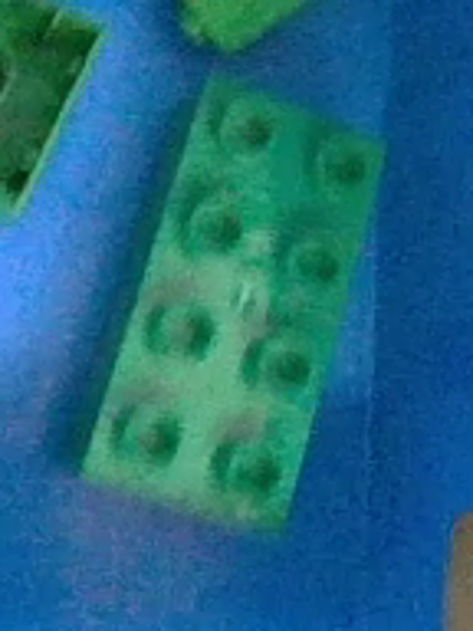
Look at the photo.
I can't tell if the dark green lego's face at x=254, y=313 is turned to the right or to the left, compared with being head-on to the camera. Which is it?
right
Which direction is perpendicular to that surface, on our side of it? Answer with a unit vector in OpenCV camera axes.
[0.34, -0.08, -0.94]
